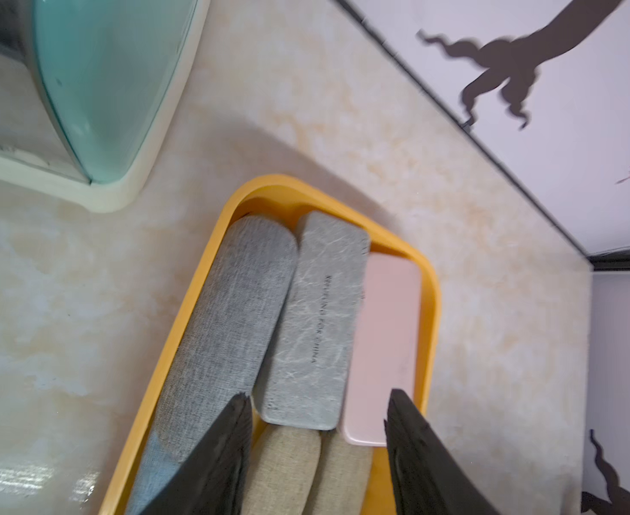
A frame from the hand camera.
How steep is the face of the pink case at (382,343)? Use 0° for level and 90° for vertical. 7°
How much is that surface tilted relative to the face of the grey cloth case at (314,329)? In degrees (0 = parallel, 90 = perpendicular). 2°
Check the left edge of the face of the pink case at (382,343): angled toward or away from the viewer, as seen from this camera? Toward the viewer
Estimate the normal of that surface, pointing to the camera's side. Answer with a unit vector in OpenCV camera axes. x=0.38, y=-0.07, z=-0.92
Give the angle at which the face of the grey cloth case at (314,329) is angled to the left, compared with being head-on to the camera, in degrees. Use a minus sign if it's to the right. -23
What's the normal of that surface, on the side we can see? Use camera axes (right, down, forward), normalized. x=0.39, y=-0.11, z=-0.91
